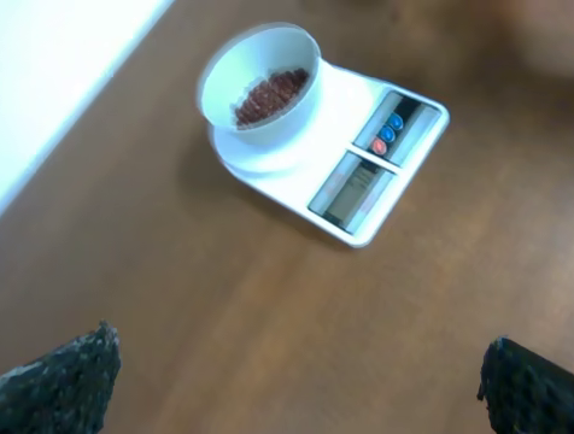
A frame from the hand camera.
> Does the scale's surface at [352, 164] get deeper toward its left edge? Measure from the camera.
yes
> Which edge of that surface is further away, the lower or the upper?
upper
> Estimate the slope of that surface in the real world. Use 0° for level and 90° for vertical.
6 degrees
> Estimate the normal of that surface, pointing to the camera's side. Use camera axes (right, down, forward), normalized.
x=-0.31, y=-0.37, z=-0.88
